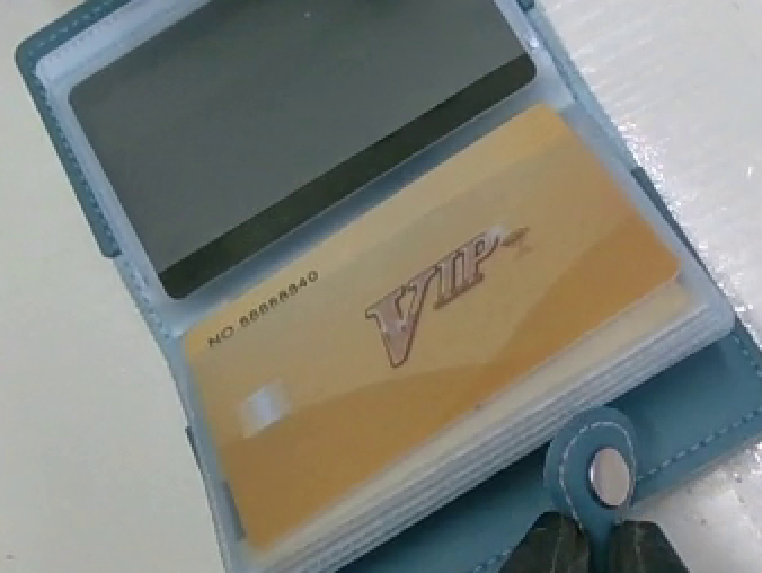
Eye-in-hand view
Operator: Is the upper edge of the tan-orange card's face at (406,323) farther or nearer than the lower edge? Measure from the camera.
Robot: farther
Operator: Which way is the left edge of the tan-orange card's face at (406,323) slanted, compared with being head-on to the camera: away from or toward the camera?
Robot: away
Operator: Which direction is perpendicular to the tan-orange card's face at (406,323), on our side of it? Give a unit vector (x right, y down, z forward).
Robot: [-0.43, -0.46, -0.78]
